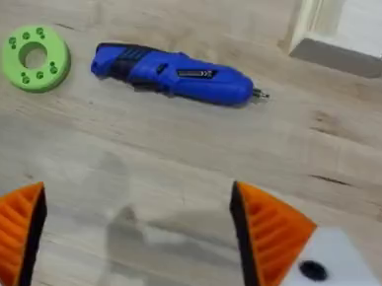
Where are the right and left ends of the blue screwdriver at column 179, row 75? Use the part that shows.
column 269, row 96 and column 93, row 55
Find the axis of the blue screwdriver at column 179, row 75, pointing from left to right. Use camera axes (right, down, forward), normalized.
(0.97, 0.25, 0.03)
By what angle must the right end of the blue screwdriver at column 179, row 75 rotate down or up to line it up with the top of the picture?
Turn it 13 deg up.
